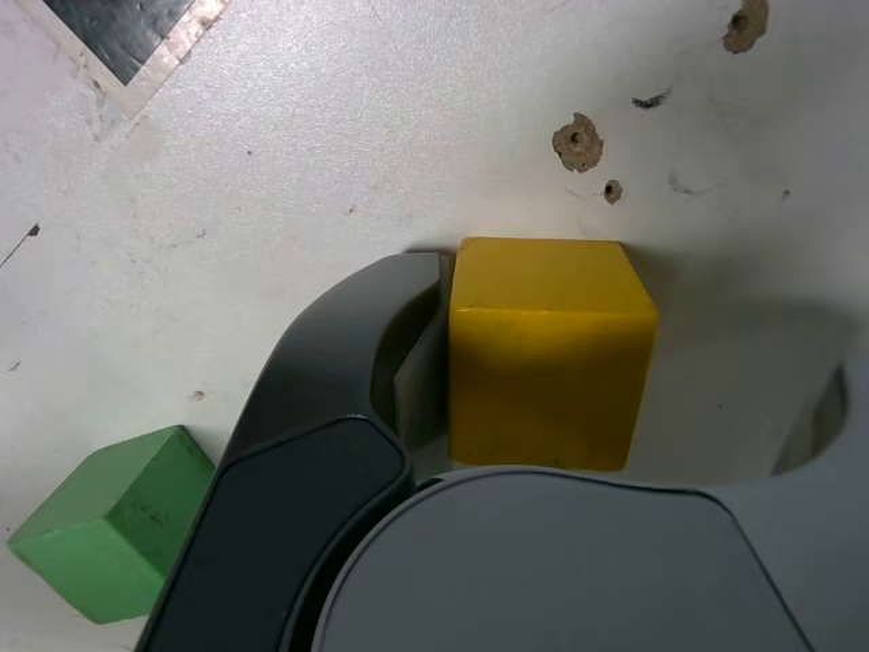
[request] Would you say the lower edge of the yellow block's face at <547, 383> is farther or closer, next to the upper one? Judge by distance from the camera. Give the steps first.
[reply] Normal (right, down, forward): (-0.09, 0.41, -0.91)
Result: Farther.
